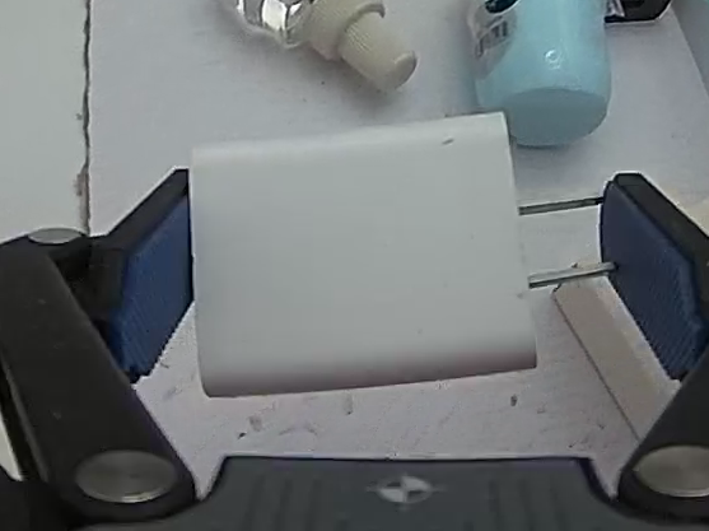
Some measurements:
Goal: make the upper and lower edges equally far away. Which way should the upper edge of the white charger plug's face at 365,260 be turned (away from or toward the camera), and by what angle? Turn it 8° toward the camera.
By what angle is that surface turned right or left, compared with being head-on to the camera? 4° left.
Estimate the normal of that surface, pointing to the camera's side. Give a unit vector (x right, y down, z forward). x=-0.09, y=-0.13, z=-0.99
